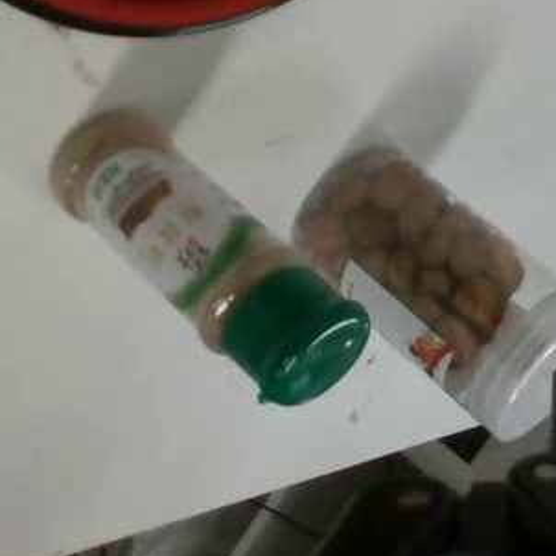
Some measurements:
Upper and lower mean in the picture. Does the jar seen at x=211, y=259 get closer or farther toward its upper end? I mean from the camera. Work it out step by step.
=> Ends: upper x=78, y=125; lower x=333, y=383
Axis, lower to upper (right, down, forward): x=-0.60, y=-0.63, z=0.49
Result: farther
